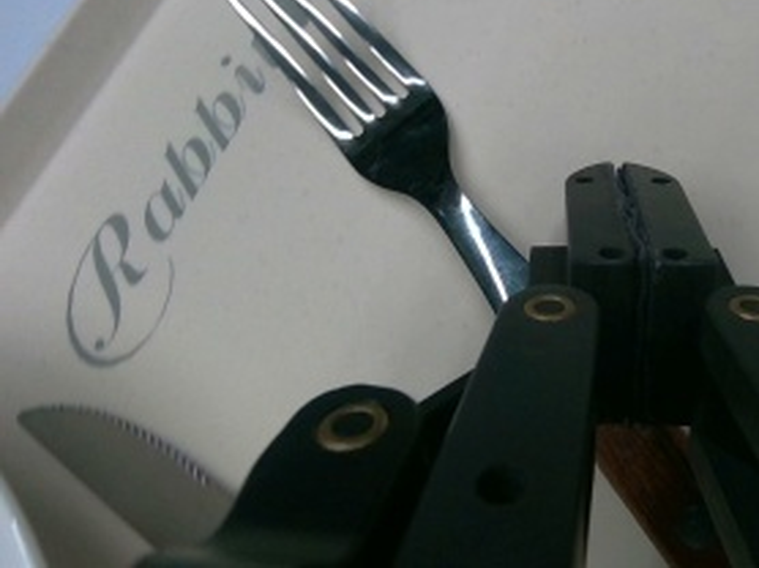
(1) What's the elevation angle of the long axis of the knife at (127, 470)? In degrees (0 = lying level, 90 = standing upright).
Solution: 1 degree
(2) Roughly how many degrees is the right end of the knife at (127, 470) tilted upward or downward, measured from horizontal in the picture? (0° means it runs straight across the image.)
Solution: down by 36 degrees
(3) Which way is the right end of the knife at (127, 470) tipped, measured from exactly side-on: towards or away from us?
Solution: towards
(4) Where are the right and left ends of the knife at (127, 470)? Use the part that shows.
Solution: (212, 533) and (34, 402)
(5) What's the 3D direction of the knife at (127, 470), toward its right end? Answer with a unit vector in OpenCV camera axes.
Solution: (0.74, 0.38, -0.56)
